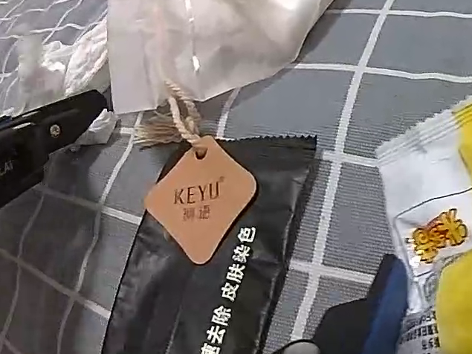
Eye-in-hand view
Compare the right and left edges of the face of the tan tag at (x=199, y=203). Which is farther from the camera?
the left edge
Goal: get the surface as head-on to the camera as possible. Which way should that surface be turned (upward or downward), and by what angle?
turn it 18 degrees downward
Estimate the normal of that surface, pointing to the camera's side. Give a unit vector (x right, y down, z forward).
(-0.46, -0.31, -0.83)
